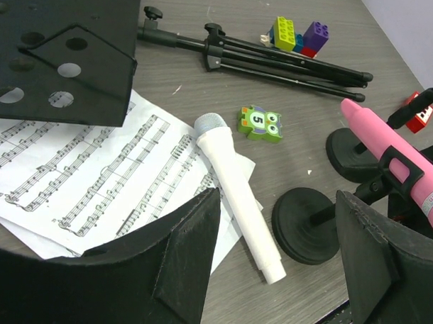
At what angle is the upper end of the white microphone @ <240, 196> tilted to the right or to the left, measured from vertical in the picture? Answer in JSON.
{"direction": "left", "degrees": 25}
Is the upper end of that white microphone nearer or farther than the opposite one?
farther
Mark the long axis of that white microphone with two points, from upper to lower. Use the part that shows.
<202, 115> and <279, 280>
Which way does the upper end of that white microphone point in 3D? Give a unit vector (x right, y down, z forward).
(-0.39, -0.88, 0.27)
